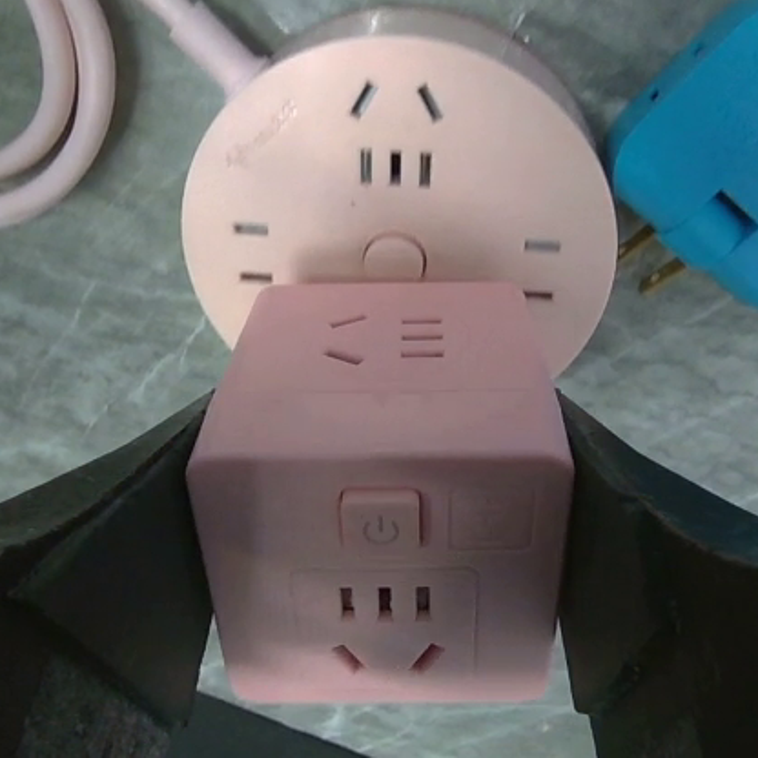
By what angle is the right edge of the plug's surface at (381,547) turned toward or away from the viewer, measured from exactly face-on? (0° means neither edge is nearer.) 4° toward.
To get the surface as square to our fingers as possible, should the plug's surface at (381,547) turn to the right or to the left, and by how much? 0°.
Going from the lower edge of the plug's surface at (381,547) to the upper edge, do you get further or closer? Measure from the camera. Closer.
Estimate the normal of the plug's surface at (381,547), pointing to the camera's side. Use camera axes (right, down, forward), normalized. (-0.06, 0.46, -0.89)
